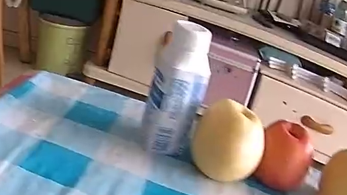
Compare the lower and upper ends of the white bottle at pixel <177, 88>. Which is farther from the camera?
The lower end
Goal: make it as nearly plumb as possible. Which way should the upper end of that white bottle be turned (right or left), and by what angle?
0 deg
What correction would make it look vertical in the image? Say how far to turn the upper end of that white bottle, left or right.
Turn it left by 15 deg
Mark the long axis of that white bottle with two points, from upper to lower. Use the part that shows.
<193, 22> and <158, 153>
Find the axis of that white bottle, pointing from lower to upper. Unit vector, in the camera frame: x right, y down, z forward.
(0.28, -0.91, -0.30)
